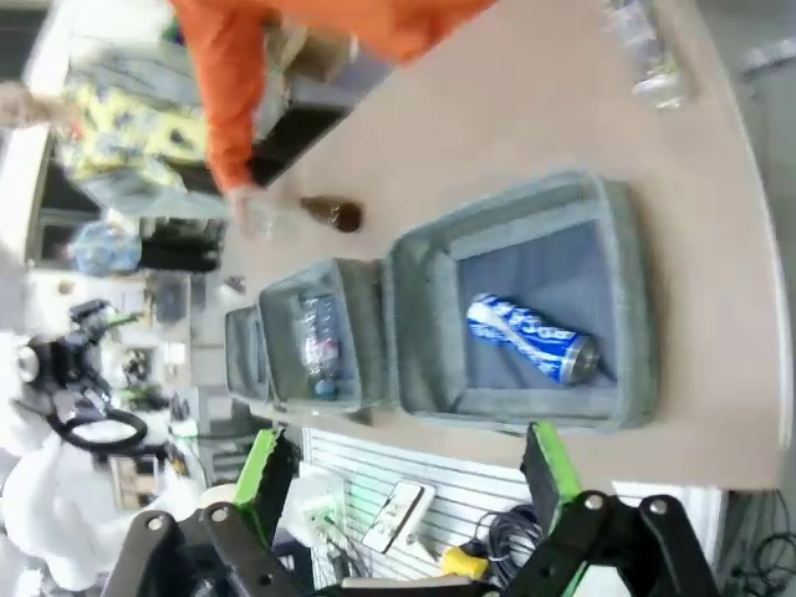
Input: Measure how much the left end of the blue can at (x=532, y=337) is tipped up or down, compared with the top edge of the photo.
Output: up by 28 degrees
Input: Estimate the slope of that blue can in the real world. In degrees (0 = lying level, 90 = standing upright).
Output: 0 degrees
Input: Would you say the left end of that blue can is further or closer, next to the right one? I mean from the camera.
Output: further
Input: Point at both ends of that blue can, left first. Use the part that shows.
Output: (x=470, y=305) and (x=594, y=370)
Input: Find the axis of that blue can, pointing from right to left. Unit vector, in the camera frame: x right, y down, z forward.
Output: (-0.58, -0.34, 0.74)
